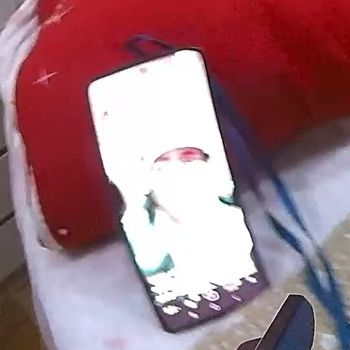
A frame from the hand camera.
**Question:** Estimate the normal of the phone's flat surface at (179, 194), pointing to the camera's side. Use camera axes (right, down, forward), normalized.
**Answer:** [-0.08, 0.04, -1.00]

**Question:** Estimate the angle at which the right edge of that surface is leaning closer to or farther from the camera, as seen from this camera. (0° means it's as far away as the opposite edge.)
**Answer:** closer to the camera by 4°

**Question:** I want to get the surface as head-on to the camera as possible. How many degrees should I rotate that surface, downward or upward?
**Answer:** turn it upward by 5°

